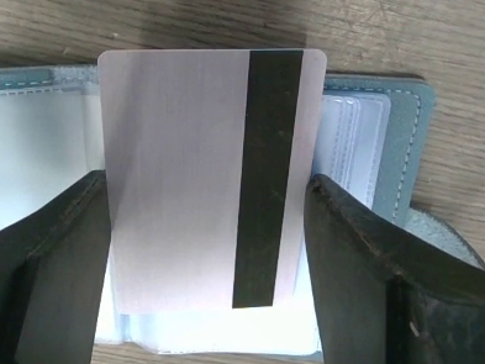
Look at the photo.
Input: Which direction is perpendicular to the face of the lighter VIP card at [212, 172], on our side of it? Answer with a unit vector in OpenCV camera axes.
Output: (0.09, 0.50, -0.86)
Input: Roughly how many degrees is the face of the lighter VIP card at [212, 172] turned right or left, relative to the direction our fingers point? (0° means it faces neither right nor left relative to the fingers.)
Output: 3 degrees right
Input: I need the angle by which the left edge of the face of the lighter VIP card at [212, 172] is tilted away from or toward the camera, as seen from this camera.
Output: 2 degrees toward
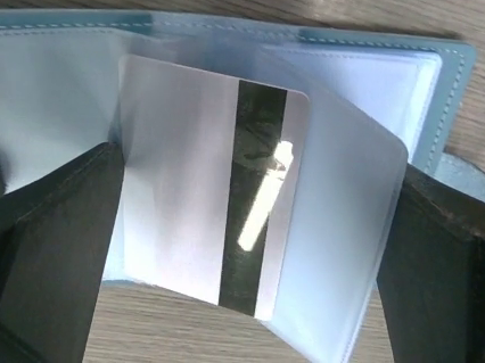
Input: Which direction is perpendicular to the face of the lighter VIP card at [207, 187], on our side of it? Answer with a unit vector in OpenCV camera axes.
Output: (-0.27, 0.39, -0.88)
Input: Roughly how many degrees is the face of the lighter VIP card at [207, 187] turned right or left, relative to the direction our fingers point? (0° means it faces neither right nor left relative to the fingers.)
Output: 19 degrees left
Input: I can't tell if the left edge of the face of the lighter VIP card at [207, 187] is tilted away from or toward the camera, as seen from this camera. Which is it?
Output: Away
